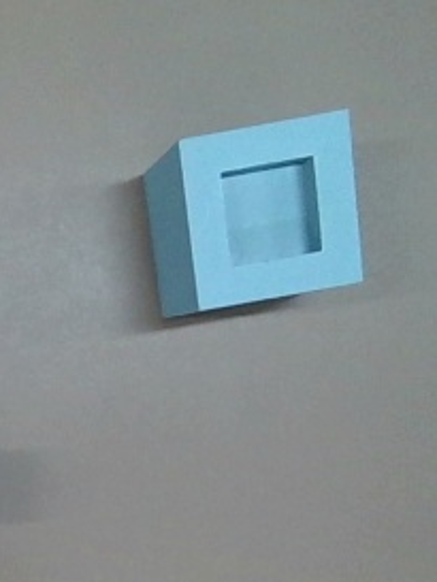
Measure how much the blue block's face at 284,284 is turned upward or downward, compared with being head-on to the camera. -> 4° upward
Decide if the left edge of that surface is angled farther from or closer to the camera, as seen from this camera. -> closer to the camera
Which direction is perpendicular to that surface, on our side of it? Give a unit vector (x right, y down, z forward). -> x=0.28, y=-0.07, z=-0.96
